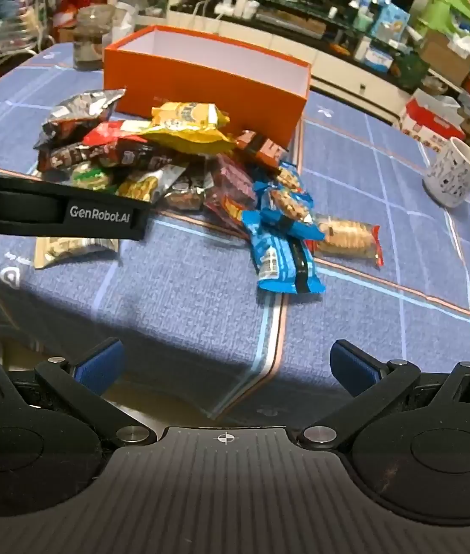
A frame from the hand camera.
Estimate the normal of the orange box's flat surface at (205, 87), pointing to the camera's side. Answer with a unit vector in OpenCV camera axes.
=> (-0.23, 0.80, -0.56)
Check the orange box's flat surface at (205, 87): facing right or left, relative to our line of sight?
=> left
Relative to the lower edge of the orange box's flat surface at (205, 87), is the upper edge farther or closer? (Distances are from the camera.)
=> closer
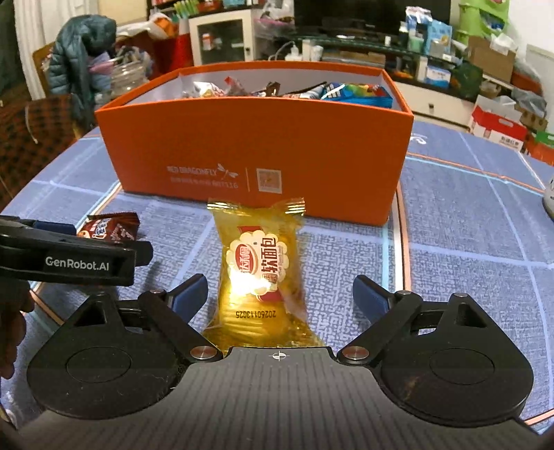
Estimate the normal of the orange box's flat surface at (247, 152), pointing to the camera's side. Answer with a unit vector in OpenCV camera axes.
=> (-0.30, 0.69, -0.66)
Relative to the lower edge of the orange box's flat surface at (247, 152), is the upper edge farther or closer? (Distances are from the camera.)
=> closer
